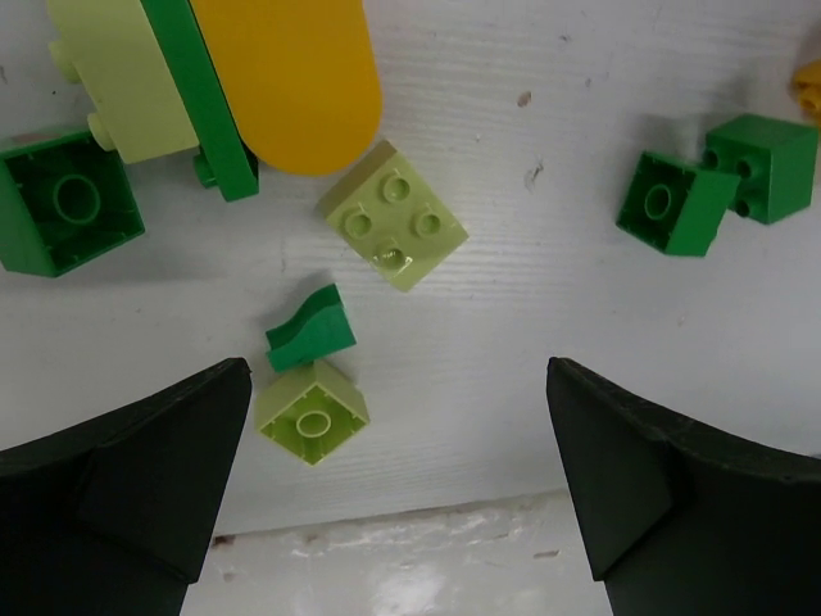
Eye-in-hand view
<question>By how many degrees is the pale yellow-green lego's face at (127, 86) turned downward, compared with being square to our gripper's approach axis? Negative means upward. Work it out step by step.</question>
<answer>Normal (right, down, forward): x=0.25, y=0.49, z=-0.84
Fingers: x=0.00, y=-0.77, z=0.64
Result: -20</answer>
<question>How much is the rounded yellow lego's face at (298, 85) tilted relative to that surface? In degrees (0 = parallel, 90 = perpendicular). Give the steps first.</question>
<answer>Normal (right, down, forward): x=0.25, y=0.49, z=-0.83
Other normal: x=0.25, y=0.49, z=-0.84
Result: 1°</answer>
